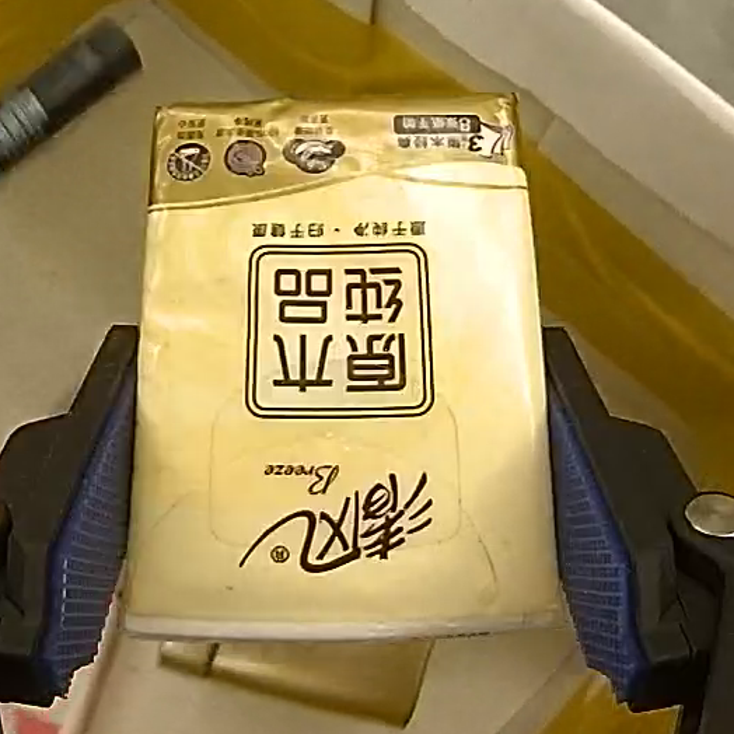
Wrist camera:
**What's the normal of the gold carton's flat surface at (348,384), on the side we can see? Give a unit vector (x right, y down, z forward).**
(-0.02, -0.22, -0.97)

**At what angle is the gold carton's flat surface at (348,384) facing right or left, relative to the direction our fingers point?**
5° left

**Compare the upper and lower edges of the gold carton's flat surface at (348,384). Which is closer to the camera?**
Lower

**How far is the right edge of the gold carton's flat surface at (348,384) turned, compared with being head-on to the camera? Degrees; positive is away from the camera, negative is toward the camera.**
-3

